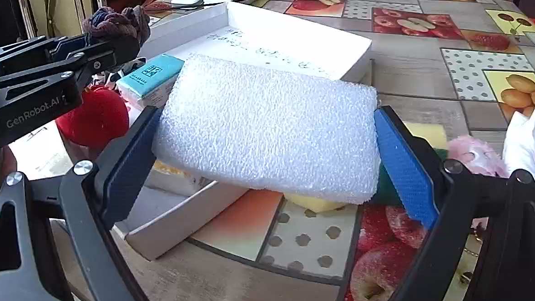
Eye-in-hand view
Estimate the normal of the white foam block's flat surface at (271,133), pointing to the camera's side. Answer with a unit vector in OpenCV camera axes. (0.03, -0.25, -0.97)
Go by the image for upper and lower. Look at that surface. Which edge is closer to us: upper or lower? The lower edge
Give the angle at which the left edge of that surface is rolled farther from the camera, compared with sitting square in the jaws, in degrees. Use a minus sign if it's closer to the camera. -2
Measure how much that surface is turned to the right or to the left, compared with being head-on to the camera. To the right by 3 degrees
